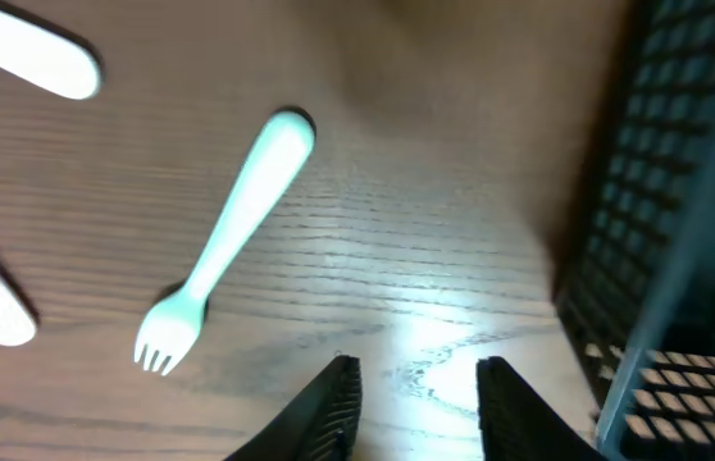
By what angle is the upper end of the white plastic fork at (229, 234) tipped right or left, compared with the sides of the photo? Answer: 32° right
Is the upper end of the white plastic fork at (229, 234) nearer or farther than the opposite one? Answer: nearer
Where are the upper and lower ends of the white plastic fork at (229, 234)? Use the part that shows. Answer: (304, 117) and (144, 369)
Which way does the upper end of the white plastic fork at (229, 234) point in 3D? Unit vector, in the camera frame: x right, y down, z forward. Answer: (0.56, -0.79, -0.27)
